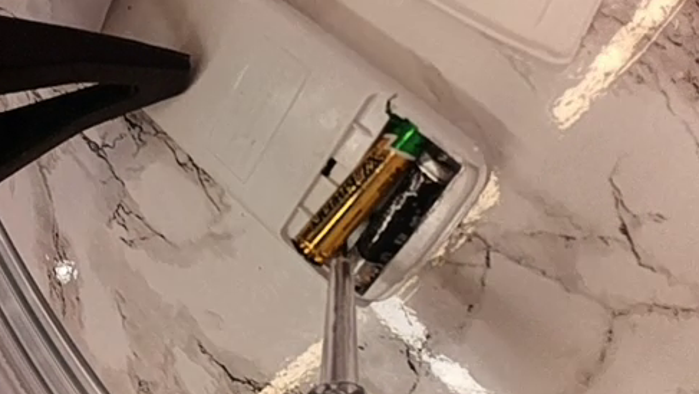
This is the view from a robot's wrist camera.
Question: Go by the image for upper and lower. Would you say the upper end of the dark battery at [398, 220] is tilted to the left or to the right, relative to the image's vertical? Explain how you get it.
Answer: Ends: upper [446, 154]; lower [349, 285]
Result: right

